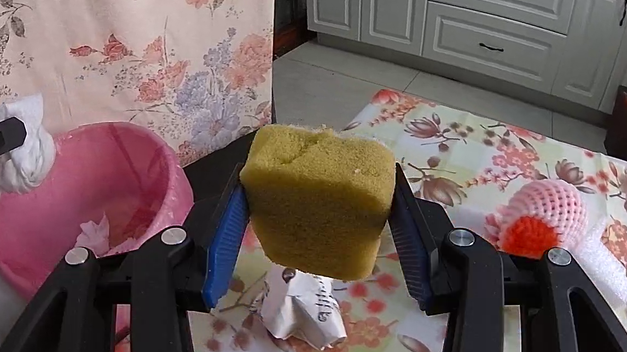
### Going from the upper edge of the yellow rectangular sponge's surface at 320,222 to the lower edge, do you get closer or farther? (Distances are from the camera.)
farther

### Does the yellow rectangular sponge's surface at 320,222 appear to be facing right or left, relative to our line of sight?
left

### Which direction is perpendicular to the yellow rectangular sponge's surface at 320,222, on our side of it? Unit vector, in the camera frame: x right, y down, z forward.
(-0.26, 0.72, -0.64)

